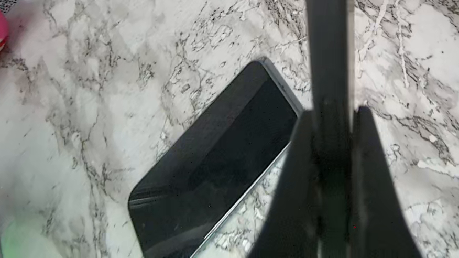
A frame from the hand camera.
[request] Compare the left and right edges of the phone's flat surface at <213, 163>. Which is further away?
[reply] the left edge
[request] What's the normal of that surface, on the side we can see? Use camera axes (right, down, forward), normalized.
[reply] (-0.52, -0.06, -0.85)
